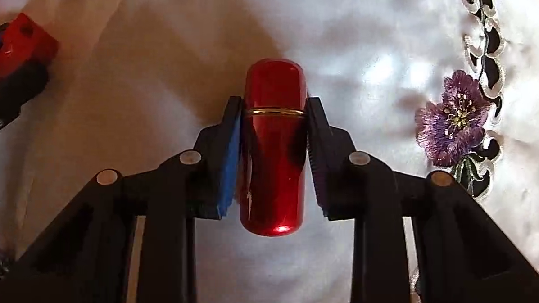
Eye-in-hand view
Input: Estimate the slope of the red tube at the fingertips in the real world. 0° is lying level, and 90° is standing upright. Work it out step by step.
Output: Ends: lower (267, 236); upper (279, 59)
Axis, upper to lower (right, down, forward): [-0.07, 1.00, -0.03]
Up: [0.10, 0.03, -0.99]
Result: 3°.
